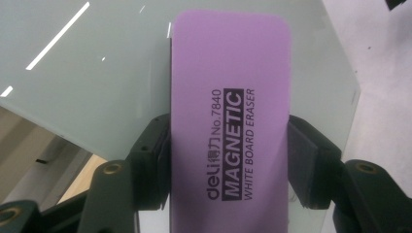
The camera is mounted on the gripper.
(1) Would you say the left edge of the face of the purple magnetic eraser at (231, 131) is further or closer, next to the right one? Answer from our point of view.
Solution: Closer.
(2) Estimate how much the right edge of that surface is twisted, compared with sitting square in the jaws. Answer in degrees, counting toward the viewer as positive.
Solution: -6
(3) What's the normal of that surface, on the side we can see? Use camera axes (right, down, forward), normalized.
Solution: (0.10, 0.00, -0.99)
